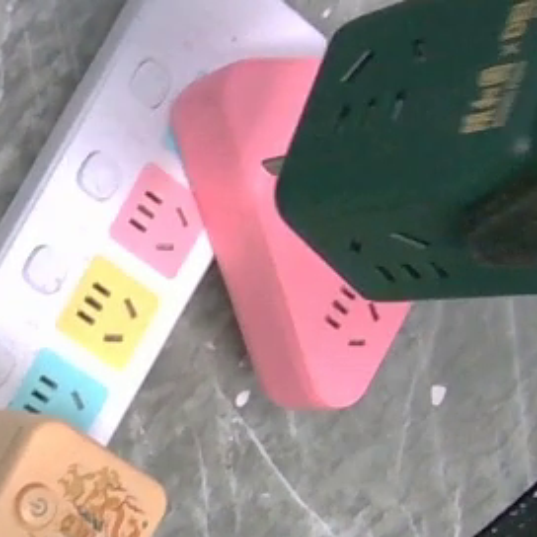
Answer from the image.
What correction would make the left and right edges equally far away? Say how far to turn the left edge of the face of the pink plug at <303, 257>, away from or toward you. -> turn it 40 deg away from me
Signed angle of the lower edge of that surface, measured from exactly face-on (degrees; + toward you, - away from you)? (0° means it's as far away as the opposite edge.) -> 5
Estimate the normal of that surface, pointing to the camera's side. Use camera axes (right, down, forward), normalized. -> (0.62, -0.07, -0.78)
